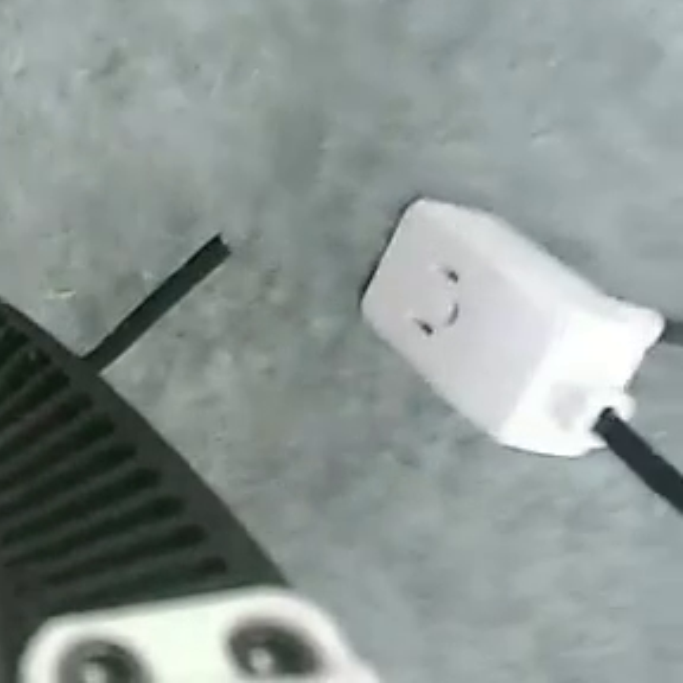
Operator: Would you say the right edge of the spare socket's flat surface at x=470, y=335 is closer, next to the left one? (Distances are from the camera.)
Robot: yes
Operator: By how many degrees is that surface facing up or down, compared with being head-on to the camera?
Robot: up by 12°
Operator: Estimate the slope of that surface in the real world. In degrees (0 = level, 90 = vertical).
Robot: 88°
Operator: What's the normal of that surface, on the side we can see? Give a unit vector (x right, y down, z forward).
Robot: x=-0.78, y=-0.15, z=-0.61
